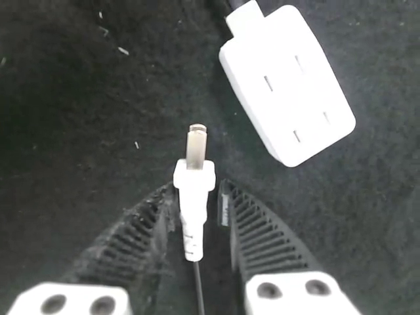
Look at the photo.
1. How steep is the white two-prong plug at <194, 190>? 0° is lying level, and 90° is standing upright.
4°
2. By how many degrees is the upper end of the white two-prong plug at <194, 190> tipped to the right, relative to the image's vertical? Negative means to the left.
2
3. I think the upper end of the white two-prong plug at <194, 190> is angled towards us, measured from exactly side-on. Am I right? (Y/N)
Y
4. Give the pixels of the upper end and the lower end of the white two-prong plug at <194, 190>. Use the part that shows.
<196, 124> and <192, 261>
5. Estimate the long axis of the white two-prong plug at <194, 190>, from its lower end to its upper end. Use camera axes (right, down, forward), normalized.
x=0.04, y=-0.96, z=-0.28
